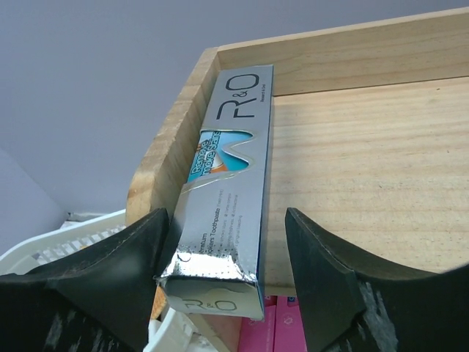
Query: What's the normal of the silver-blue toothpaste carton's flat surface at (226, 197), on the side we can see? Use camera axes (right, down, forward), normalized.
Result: (-0.17, -0.71, -0.69)
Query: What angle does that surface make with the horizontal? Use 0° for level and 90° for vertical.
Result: 3 degrees
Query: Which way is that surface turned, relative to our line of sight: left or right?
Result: left
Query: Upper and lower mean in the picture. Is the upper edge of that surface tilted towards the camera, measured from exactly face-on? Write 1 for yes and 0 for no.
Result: 0
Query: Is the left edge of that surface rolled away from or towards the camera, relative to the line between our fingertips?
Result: away from the camera
